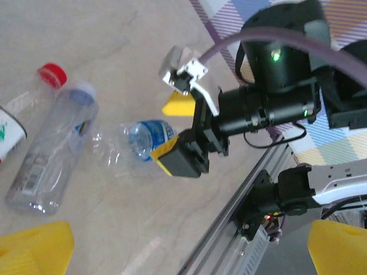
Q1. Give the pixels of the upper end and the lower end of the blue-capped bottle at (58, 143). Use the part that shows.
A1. (86, 82) and (28, 211)

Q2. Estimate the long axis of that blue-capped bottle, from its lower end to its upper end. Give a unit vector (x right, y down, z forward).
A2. [0.04, -0.77, 0.63]

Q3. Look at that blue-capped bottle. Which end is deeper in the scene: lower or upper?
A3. upper

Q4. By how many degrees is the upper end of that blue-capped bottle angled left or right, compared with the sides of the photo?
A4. right by 25 deg

